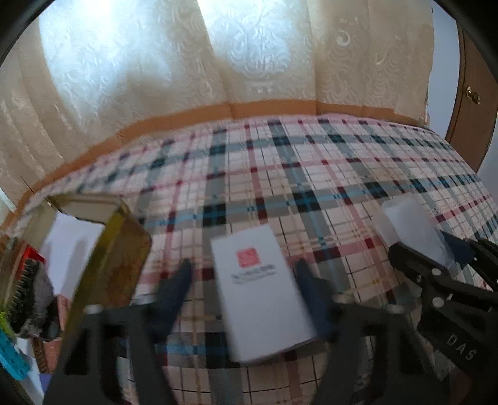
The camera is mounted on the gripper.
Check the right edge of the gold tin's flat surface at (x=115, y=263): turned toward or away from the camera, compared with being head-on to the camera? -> Away.
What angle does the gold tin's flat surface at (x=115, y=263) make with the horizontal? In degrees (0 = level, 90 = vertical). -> 90 degrees.
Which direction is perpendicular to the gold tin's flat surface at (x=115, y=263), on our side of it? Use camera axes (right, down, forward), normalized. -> x=0.99, y=0.03, z=-0.14
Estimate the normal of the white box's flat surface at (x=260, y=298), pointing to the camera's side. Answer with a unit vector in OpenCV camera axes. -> x=-0.10, y=-0.68, z=-0.73
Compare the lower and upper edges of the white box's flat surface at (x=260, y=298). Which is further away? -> Upper.
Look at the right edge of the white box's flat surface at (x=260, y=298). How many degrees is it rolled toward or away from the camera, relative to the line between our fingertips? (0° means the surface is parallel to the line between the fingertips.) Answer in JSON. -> {"direction": "toward", "degrees": 8}
